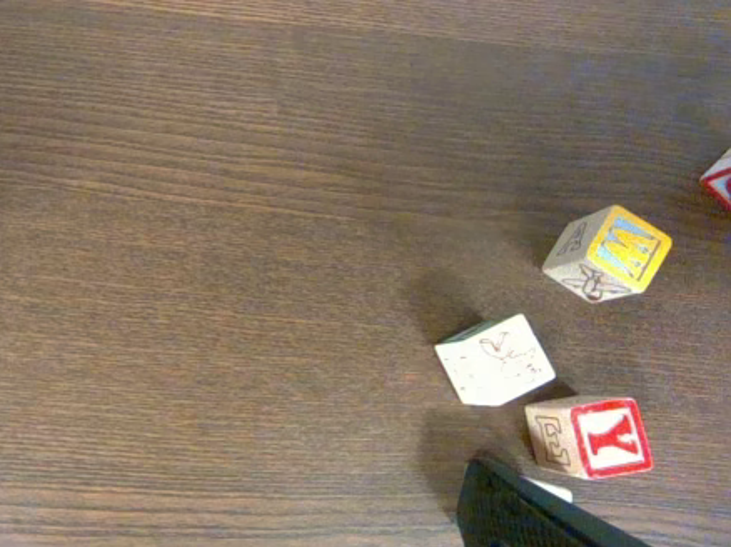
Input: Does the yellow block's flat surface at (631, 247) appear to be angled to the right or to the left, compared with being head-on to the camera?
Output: Right
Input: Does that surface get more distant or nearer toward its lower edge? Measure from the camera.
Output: Nearer
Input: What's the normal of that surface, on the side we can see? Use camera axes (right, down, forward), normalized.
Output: (0.28, -0.19, -0.94)
